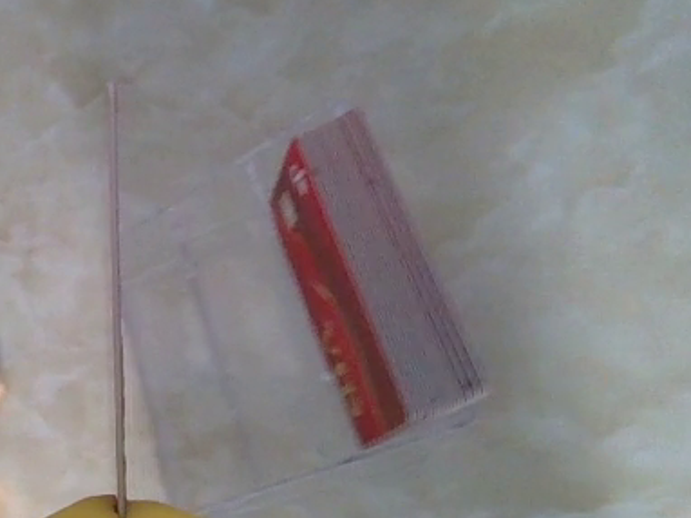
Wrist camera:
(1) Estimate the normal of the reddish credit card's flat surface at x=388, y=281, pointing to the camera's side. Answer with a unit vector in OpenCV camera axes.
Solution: (-0.14, -0.29, -0.95)
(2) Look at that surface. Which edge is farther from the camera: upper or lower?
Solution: The upper edge.
